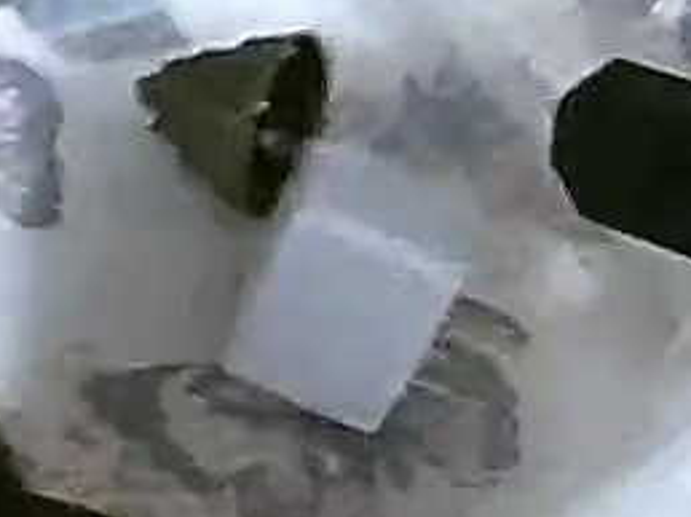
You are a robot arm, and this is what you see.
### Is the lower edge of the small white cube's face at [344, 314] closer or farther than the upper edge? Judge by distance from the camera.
farther

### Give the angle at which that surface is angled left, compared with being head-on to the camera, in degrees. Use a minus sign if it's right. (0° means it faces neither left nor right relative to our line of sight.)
15

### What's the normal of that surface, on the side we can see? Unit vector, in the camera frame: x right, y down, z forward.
[-0.20, 0.58, -0.79]

